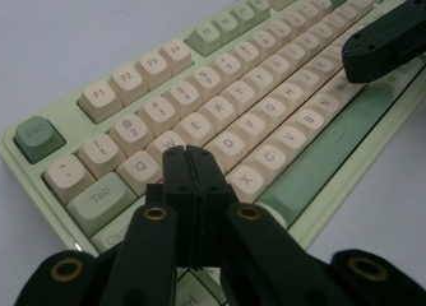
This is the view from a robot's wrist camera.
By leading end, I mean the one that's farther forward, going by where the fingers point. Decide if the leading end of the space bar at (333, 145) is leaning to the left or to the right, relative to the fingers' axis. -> To the right
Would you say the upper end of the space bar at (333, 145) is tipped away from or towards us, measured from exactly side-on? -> Away from us
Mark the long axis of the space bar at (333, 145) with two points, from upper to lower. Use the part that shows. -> (414, 56) and (271, 215)
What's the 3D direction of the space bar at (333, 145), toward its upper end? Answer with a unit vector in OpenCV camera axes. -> x=0.65, y=-0.56, z=0.52
